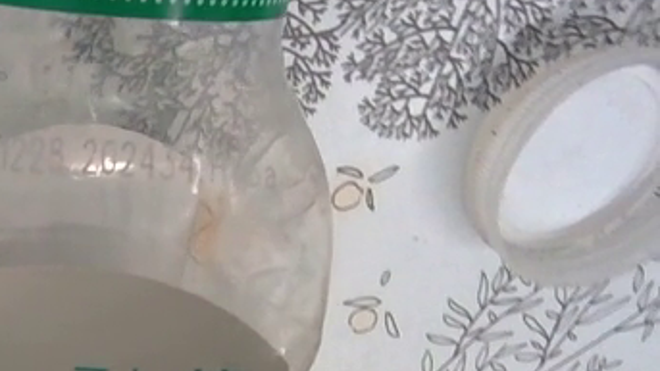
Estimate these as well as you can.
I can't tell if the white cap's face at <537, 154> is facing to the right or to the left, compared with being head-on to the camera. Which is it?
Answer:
right
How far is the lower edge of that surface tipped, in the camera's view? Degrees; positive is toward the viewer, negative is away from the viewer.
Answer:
-26
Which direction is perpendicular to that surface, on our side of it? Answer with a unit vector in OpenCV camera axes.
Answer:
[0.34, 0.38, -0.86]
